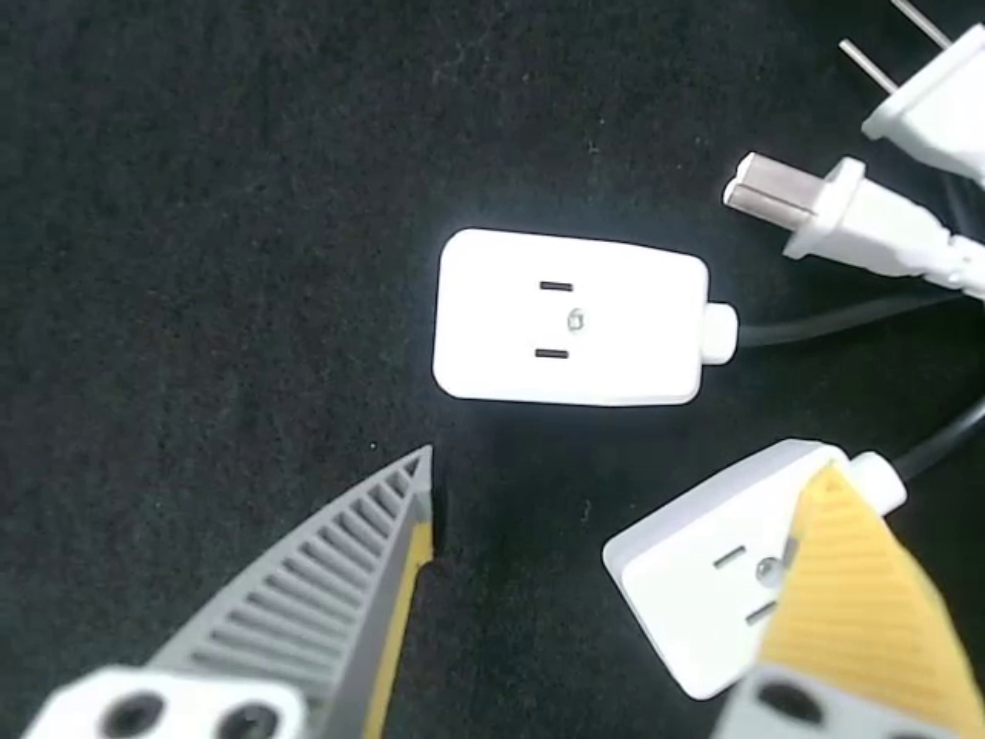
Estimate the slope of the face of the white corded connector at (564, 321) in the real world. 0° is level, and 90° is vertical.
9°

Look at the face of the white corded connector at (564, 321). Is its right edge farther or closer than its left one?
Farther

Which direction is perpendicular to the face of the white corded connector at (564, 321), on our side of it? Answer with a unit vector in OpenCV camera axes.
x=0.19, y=0.10, z=-0.98

